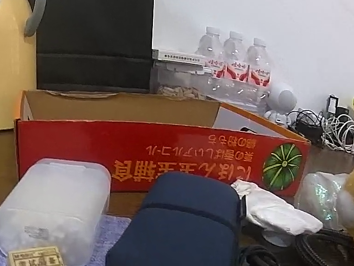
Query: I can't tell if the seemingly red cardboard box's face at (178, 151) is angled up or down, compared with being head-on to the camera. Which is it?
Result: down
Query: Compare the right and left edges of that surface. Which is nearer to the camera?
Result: left
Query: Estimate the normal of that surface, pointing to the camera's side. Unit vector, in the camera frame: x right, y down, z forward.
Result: x=0.37, y=0.30, z=-0.88
